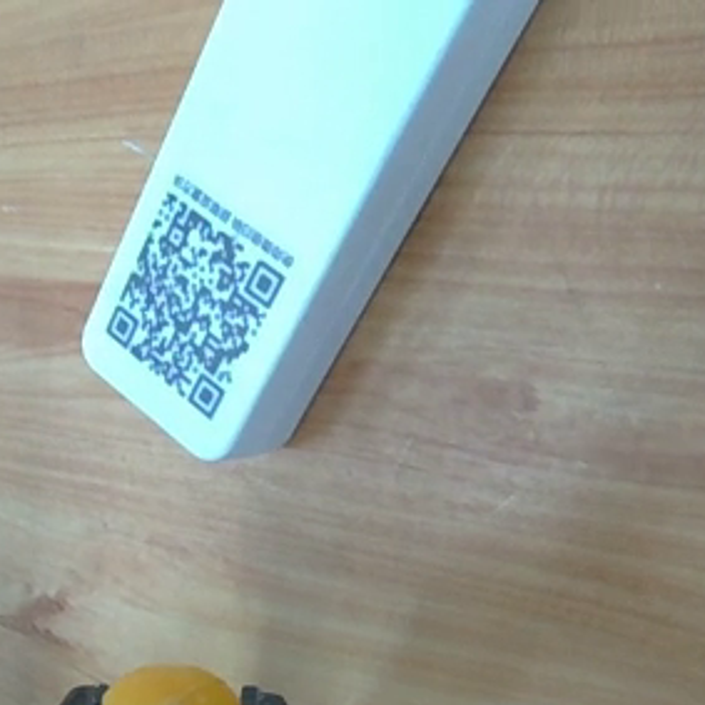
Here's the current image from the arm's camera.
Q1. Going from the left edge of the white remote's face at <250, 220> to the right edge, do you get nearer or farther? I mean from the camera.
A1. nearer

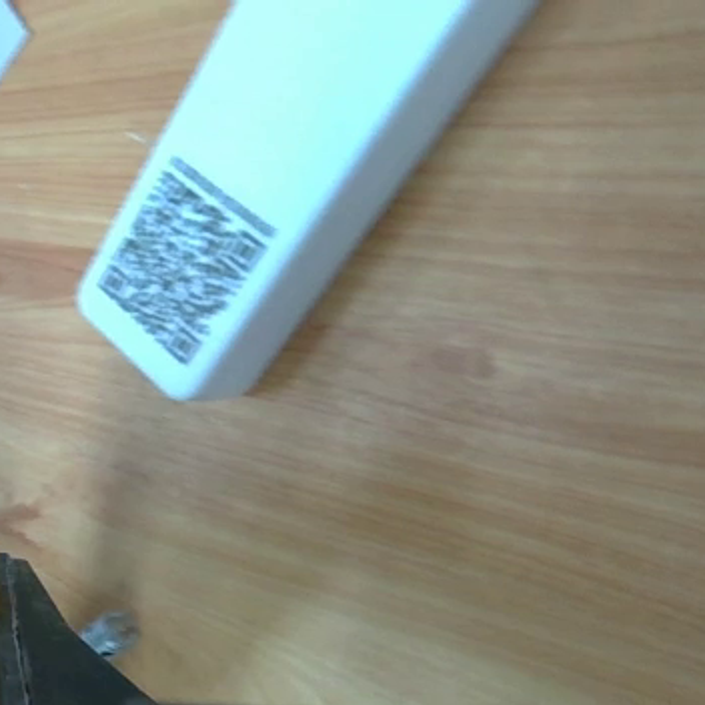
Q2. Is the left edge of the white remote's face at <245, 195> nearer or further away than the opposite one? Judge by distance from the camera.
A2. further away

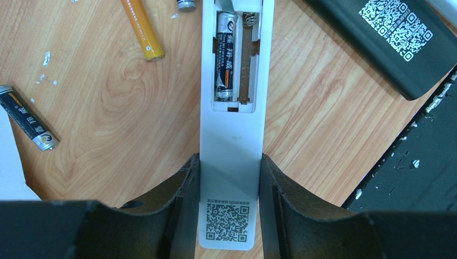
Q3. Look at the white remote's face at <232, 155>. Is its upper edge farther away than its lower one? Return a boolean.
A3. false

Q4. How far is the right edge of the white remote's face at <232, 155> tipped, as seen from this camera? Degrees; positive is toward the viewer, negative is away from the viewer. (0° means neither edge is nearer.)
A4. -1

